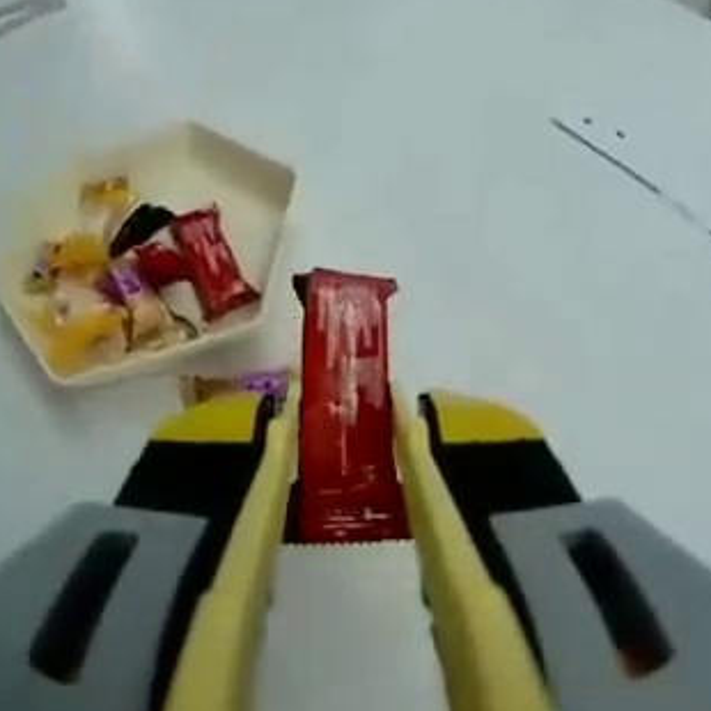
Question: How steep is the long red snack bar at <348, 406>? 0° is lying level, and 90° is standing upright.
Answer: 10°

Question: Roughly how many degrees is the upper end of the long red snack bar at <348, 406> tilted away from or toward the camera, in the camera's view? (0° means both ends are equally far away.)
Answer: 35° away

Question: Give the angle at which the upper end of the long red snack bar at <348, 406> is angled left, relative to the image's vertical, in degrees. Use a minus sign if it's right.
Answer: 0

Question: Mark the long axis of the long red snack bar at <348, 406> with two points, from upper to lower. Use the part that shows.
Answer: <348, 268> and <349, 542>

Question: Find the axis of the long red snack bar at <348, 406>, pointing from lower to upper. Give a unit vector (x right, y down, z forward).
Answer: (-0.02, -0.79, 0.62)

